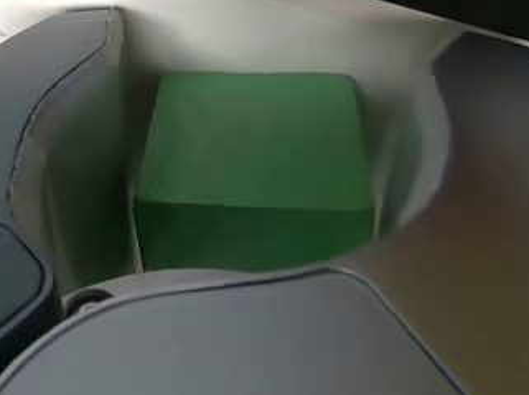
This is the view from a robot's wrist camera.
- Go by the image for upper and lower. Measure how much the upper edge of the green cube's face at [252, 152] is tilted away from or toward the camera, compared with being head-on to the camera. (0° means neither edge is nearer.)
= 44° away from the camera
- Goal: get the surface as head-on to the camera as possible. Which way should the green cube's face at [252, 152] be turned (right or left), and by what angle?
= turn it 3° left
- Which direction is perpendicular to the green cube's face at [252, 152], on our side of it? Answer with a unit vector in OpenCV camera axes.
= x=0.05, y=-0.65, z=-0.76
